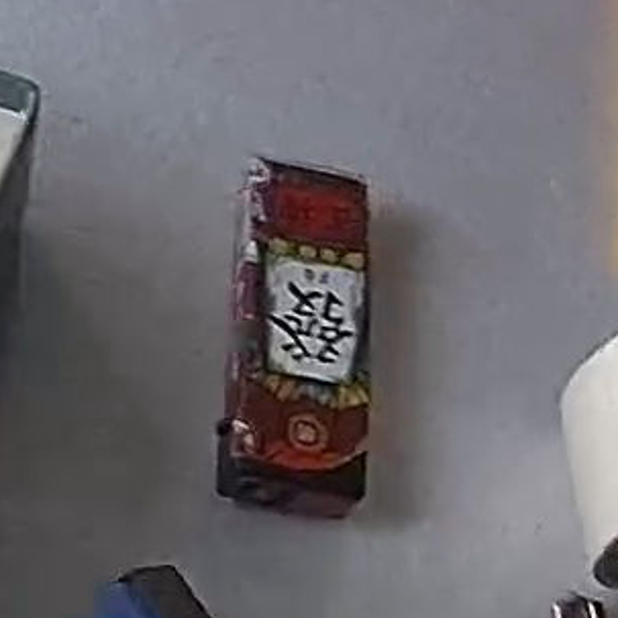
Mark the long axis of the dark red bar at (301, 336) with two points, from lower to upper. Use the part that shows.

(285, 511) and (309, 160)

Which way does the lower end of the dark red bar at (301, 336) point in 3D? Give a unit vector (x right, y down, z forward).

[-0.05, 0.81, -0.58]

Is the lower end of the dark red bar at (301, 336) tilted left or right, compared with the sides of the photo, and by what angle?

4° left

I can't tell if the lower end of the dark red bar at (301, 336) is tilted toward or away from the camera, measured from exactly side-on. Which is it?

toward

